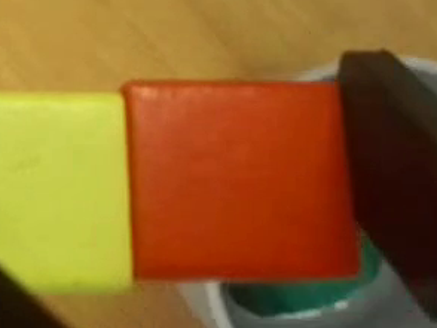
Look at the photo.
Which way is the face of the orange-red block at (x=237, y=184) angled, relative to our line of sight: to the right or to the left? To the right
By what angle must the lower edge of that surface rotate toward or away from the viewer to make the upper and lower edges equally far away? Turn it 1 degree away from the viewer
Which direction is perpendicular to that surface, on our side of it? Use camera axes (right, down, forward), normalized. x=0.30, y=-0.04, z=-0.95
